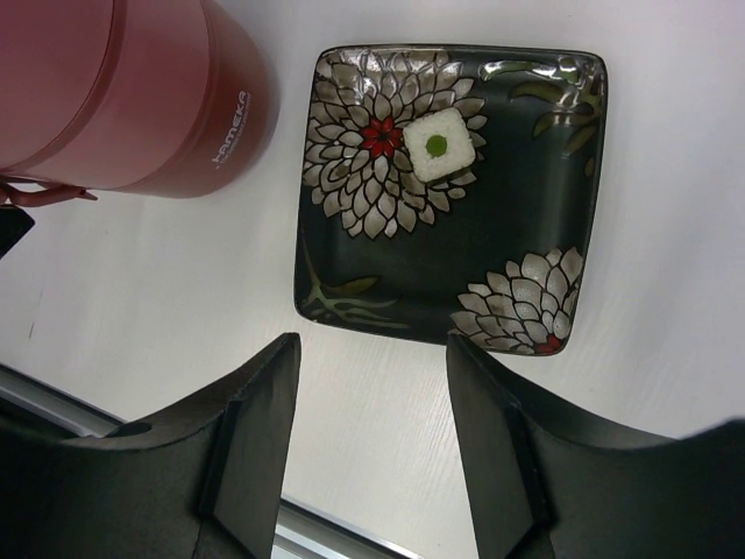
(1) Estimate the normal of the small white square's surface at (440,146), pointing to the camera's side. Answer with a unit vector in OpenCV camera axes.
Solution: x=-0.27, y=0.06, z=-0.96
